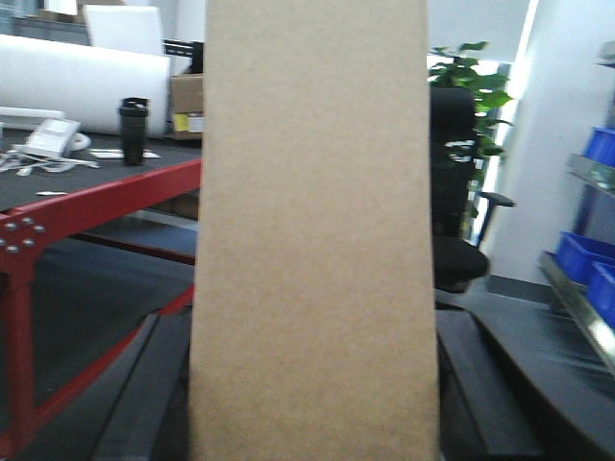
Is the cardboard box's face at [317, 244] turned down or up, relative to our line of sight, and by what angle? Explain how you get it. Normal (right, down, forward): (0.02, -0.08, -1.00)
Result: 3 degrees up
